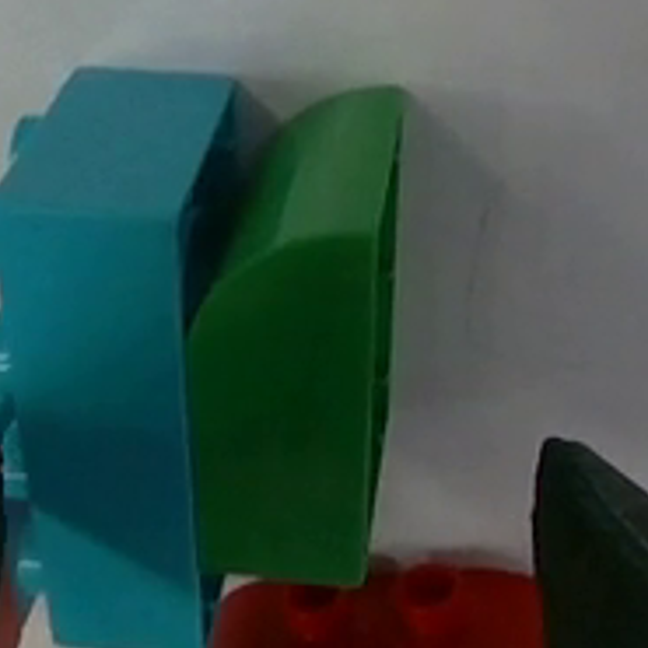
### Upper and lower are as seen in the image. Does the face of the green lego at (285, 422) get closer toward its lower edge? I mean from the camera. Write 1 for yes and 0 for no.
0

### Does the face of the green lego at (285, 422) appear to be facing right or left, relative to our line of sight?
Left

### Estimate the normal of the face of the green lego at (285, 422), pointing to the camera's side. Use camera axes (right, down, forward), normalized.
x=-0.16, y=0.57, z=-0.81

